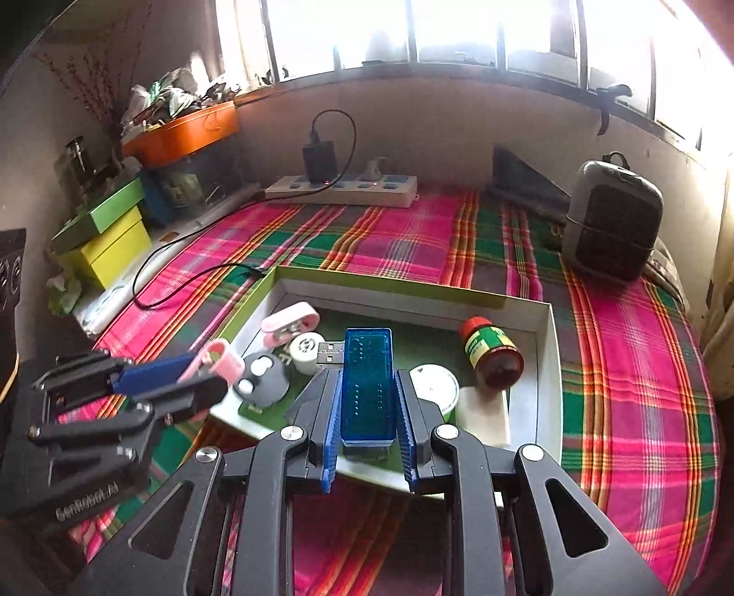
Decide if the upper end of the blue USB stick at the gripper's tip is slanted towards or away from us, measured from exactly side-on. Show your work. Ends: upper x=367, y=328; lower x=368, y=447
Axis, lower to upper (right, down, forward): (-0.01, -0.80, 0.60)
Result: away from us
